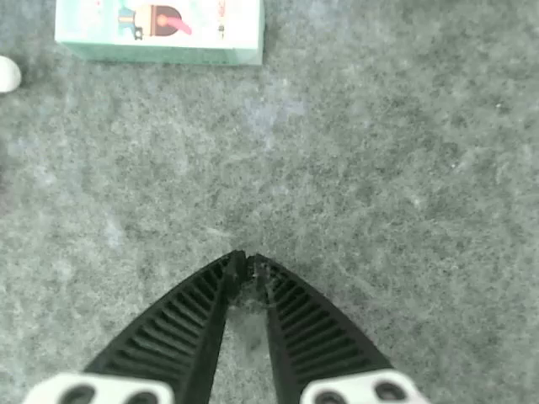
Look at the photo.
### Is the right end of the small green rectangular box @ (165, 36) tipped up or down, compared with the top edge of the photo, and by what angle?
1° down.

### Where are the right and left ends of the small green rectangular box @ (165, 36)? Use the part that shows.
(264, 39) and (54, 35)

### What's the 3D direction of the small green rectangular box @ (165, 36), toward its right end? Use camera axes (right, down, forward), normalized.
[1.00, 0.03, -0.06]

